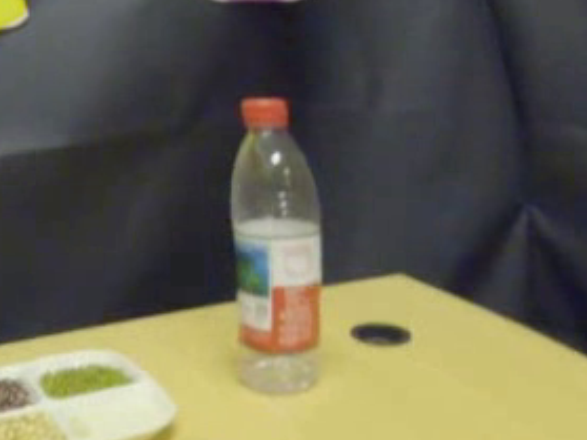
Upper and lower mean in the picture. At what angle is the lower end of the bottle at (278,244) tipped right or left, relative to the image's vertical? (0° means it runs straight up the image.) 3 deg right
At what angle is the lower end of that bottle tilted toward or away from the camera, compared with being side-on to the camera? 7 deg away
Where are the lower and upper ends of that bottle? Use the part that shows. (278,393) and (262,97)
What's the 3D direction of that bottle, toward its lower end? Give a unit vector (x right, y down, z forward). (0.02, 1.00, 0.08)
